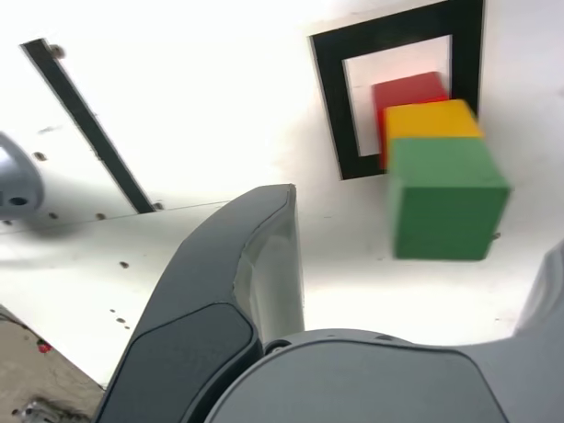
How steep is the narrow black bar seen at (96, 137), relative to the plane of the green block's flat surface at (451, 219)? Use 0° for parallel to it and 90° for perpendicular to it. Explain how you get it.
Ends: lower (147, 214); upper (31, 40)
Axis, upper to lower (right, down, forward): [0.29, 0.77, 0.57]
Other normal: [-0.22, 0.59, -0.78]
Result: 3°
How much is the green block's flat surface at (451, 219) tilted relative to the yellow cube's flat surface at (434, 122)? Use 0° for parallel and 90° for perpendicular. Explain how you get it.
Normal (right, down, forward): [-0.22, 0.59, -0.78]
Other normal: [-0.20, -0.79, -0.58]
Result: 88°
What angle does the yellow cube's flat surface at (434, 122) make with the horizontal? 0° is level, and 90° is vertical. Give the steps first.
Normal (right, down, forward): [-0.20, -0.79, -0.58]
Up: [-0.14, 0.63, -0.77]
Result: 89°
